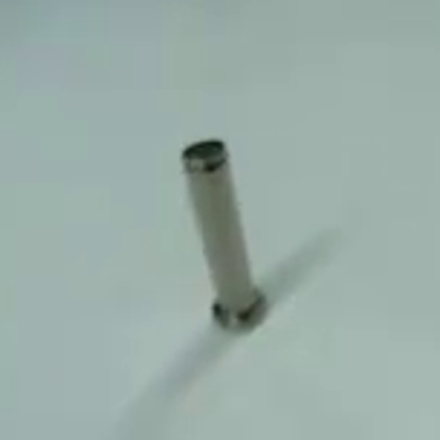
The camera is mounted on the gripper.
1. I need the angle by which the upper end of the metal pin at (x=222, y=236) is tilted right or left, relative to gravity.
left by 1 deg
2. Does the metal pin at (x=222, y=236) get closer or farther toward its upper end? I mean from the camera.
closer
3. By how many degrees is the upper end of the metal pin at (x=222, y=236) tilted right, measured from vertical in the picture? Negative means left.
-13
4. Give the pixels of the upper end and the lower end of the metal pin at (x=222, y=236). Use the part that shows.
(x=201, y=142) and (x=245, y=330)
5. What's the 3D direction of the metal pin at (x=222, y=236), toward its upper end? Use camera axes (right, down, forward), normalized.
x=-0.19, y=-0.79, z=-0.59
